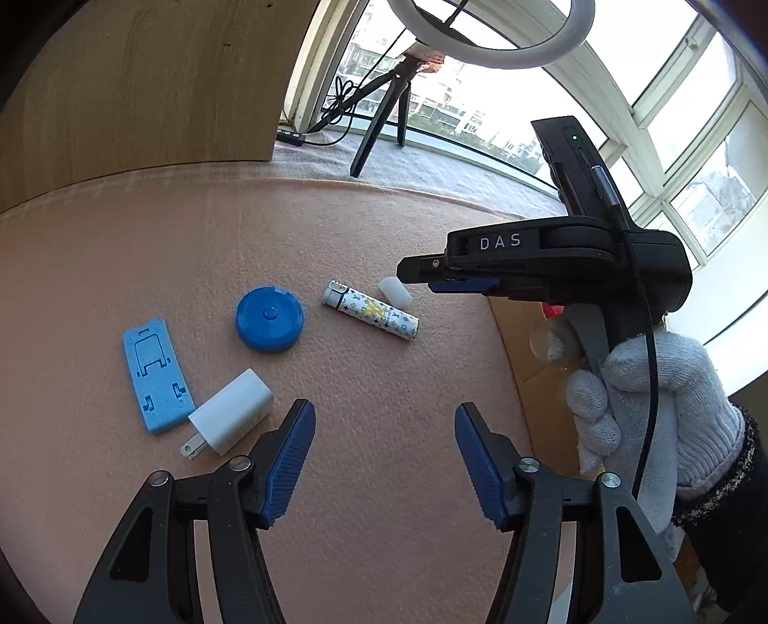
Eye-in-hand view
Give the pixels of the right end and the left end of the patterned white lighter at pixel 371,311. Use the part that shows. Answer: 417,333 and 325,289
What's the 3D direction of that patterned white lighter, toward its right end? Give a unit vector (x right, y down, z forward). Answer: x=0.89, y=0.44, z=0.14
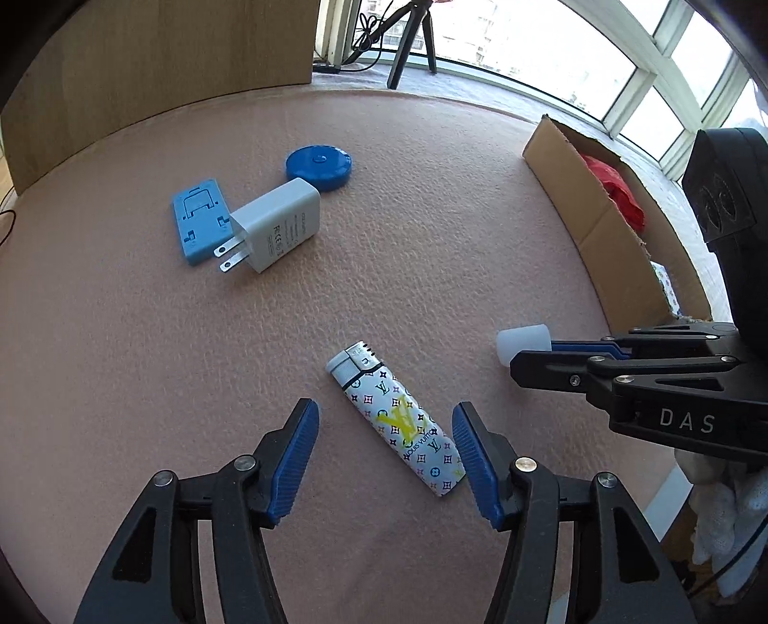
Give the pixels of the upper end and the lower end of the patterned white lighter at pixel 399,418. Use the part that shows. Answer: 343,349 and 456,485
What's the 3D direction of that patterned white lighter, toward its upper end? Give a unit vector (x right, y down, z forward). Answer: x=-0.63, y=-0.73, z=0.26
